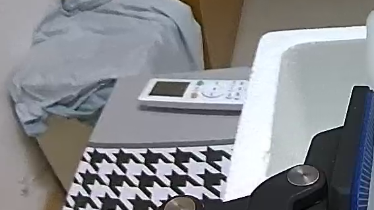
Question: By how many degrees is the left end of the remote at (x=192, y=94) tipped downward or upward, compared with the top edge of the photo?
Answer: 3 deg up

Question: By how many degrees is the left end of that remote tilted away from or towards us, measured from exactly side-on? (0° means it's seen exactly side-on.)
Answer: 24 deg away

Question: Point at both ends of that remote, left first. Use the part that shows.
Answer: (x=137, y=91) and (x=248, y=96)

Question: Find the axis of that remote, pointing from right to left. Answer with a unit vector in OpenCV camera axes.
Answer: x=-0.91, y=-0.02, z=0.41

